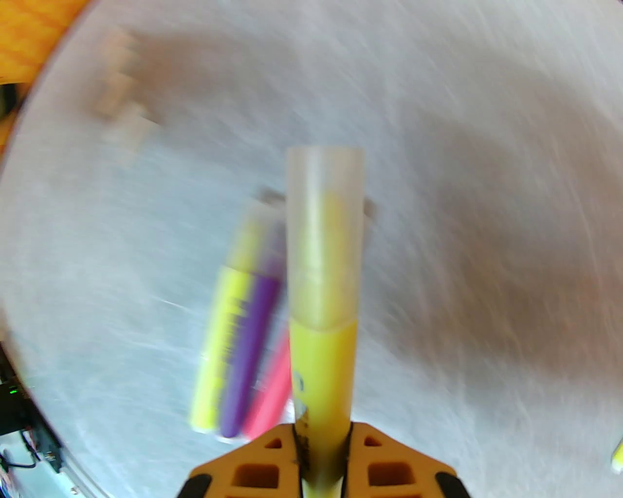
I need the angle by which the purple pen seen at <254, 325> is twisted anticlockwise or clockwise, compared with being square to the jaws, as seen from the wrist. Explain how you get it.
Ends: upper <286, 212>; lower <227, 437>
Axis, lower to upper (right, down, forward): [0.27, -0.96, 0.09]
Fingers: [0.01, -0.41, 0.91]
Result: 18 degrees clockwise

